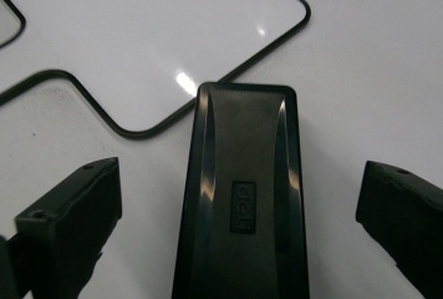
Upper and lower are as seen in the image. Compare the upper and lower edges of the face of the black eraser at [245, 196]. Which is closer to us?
Lower

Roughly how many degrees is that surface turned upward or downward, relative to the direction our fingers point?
Up by 43 degrees

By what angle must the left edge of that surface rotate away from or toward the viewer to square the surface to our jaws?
Turn it toward the viewer by 2 degrees

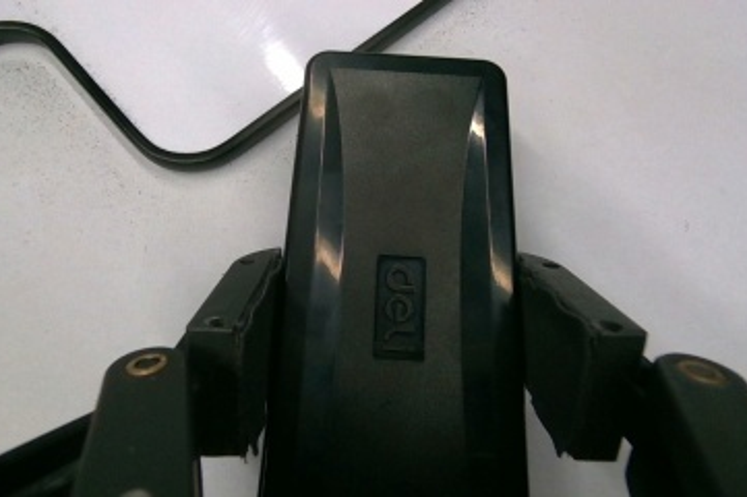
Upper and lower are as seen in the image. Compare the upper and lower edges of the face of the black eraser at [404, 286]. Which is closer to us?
Lower

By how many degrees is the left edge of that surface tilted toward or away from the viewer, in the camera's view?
Toward by 6 degrees

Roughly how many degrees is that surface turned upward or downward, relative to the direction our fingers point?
Up by 31 degrees

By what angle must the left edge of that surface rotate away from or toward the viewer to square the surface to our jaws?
Turn it toward the viewer by 1 degree

